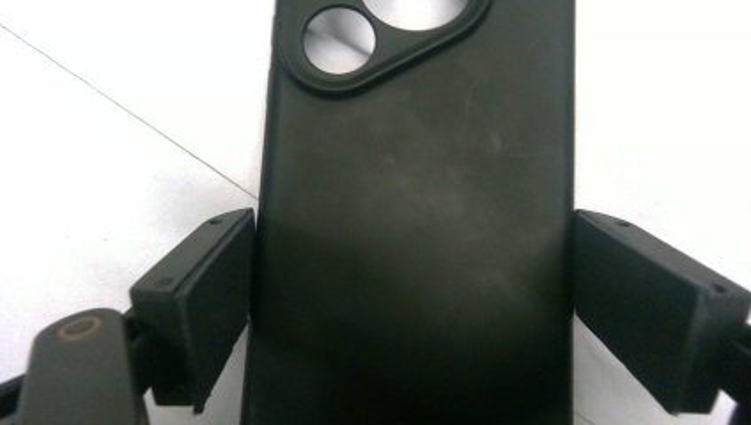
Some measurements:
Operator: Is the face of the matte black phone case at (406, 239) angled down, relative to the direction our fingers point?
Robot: No.
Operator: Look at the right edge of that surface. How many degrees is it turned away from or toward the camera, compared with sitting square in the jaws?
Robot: Toward by 2 deg.
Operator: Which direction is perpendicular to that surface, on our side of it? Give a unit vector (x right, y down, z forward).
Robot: [-0.02, -0.05, -1.00]
